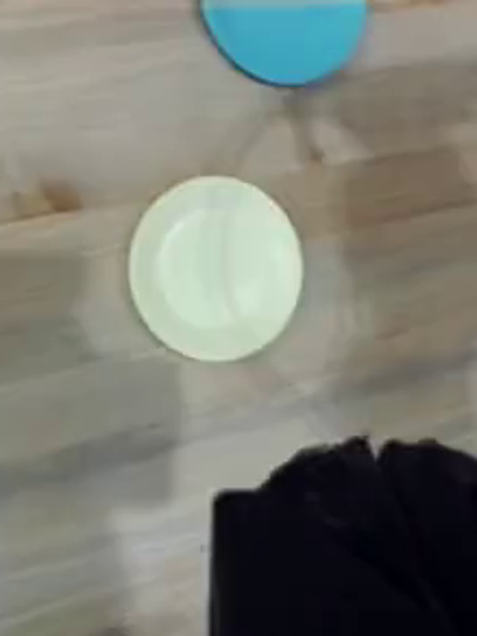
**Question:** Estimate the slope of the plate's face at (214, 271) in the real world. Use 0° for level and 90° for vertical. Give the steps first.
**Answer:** Normal (right, down, forward): x=0.36, y=0.01, z=-0.93
Up: x=0.37, y=-0.01, z=-0.93
Result: 1 degree

